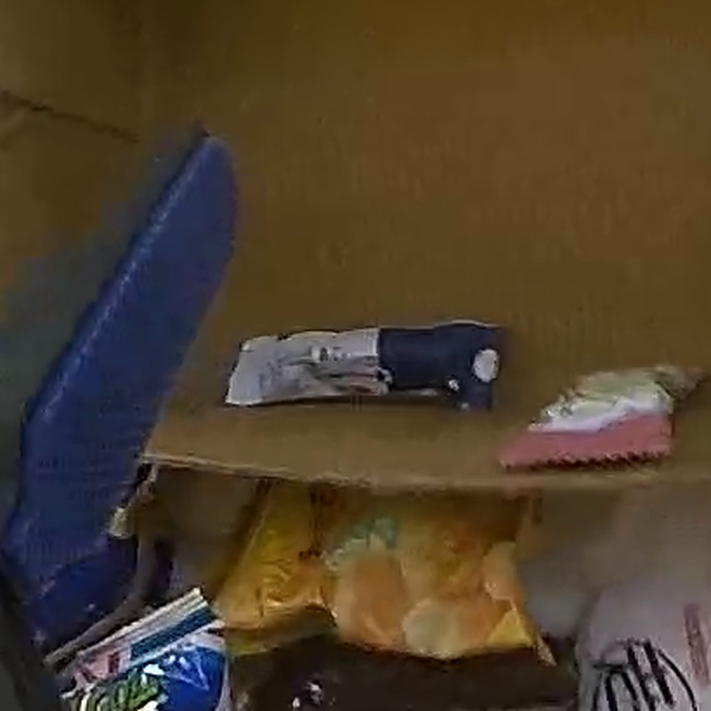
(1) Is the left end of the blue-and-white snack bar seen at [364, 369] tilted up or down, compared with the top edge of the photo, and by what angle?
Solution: Down by 2°.
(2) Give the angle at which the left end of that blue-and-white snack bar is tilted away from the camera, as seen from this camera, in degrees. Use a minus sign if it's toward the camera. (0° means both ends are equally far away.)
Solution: 20
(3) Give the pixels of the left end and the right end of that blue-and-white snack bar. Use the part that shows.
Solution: [222, 371] and [506, 360]
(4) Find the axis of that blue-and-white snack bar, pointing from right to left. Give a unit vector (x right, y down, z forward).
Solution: x=-0.94, y=0.06, z=0.34
